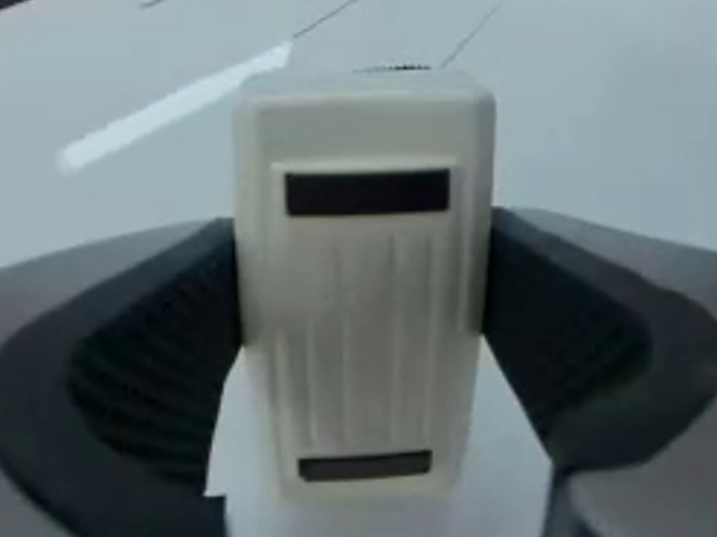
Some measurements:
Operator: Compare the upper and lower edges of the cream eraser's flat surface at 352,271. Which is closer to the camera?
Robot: upper
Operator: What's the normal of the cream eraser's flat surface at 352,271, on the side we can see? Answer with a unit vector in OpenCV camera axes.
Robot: [-0.01, 0.52, -0.85]
